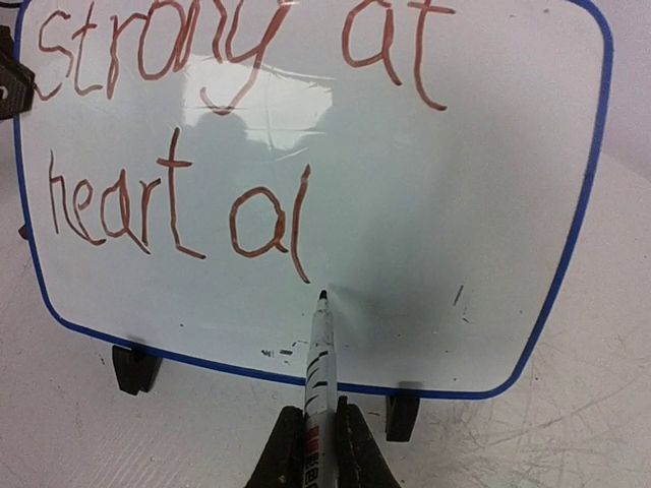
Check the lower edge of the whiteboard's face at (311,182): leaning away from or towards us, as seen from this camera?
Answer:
away
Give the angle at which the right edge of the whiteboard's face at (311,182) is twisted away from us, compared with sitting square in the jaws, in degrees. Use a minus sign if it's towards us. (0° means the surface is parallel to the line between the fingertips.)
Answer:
-6
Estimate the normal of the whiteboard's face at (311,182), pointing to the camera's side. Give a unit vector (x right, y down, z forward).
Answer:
[-0.09, 0.38, -0.92]
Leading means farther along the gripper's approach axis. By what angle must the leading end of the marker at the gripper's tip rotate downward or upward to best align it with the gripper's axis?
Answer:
turn it 5 degrees up
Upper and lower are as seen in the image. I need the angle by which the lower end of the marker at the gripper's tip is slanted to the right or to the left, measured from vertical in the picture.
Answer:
1 degree left
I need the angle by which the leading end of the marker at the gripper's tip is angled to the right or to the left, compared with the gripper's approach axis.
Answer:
1 degree right
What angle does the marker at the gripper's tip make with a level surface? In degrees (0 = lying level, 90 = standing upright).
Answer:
32 degrees
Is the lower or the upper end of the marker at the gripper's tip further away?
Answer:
upper
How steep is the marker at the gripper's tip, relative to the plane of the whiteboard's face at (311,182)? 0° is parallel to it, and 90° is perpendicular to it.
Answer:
84 degrees
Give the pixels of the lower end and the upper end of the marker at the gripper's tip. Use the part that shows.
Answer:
(320,487) and (321,291)
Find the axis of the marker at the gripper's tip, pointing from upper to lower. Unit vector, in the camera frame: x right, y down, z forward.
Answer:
[0.01, 0.36, -0.93]
